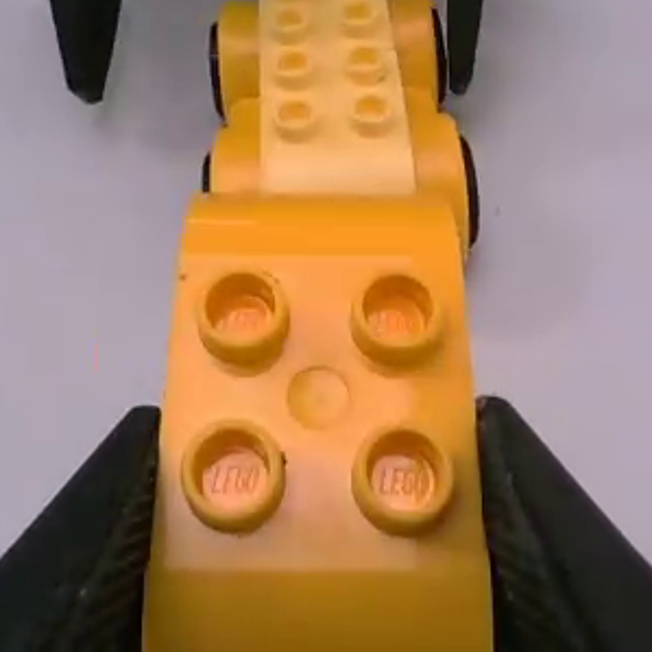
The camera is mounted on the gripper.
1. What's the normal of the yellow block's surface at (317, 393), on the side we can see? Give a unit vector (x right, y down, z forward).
[-0.01, -0.36, -0.93]
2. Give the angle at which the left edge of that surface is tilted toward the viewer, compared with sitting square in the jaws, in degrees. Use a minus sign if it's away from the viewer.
-1
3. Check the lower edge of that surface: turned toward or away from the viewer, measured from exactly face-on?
toward
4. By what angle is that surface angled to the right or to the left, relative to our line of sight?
left by 1 degree
